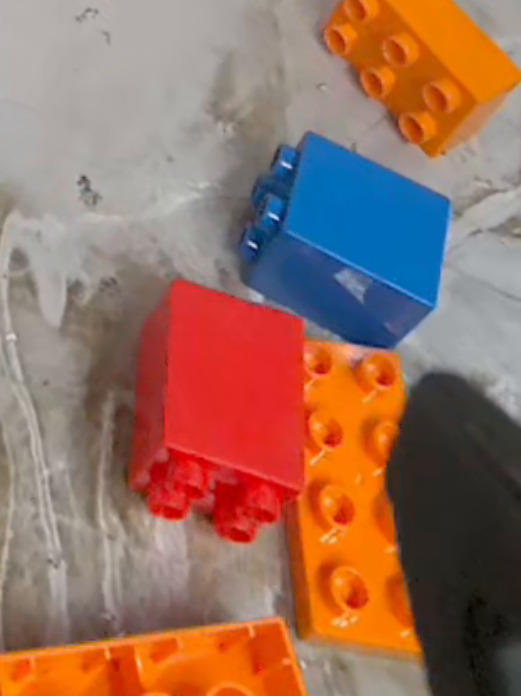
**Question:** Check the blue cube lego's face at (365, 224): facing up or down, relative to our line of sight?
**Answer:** Up.

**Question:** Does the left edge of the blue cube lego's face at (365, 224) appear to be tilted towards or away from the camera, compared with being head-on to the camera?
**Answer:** Towards the camera.

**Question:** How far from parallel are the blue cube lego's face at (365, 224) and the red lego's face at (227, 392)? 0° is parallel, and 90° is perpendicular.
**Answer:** 1 degree.

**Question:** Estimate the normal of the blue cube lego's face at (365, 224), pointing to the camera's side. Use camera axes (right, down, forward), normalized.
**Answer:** [0.34, -0.37, -0.87]

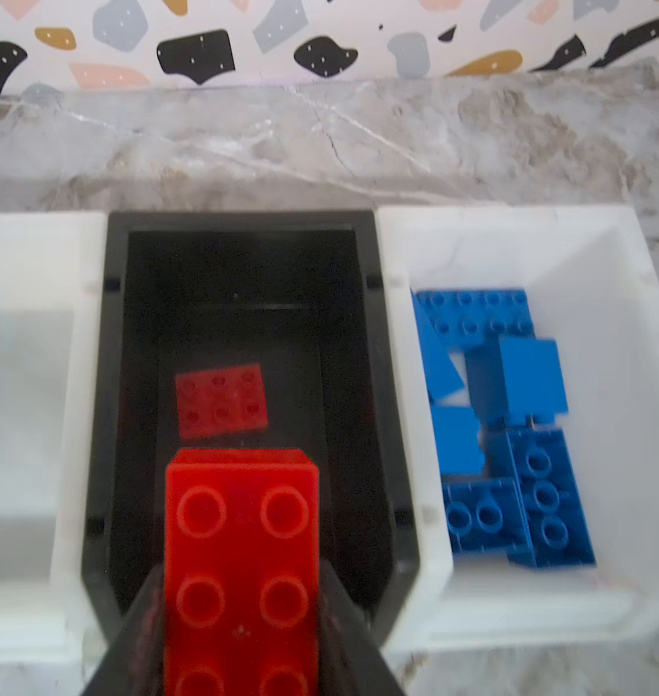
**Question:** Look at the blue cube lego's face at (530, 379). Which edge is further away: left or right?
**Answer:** The right edge.

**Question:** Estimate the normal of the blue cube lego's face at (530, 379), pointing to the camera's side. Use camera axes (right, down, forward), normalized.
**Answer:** [0.22, -0.30, -0.93]

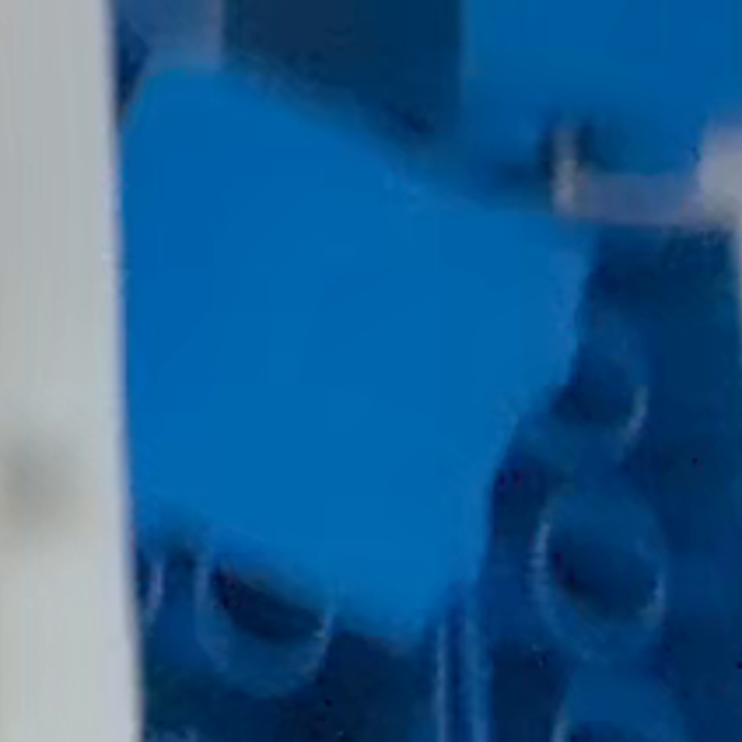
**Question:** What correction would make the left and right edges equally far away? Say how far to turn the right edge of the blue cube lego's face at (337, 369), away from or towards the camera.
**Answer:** Turn it 29 degrees towards the camera.

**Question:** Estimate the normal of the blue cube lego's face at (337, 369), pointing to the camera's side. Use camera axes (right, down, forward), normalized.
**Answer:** [0.49, 0.15, -0.86]

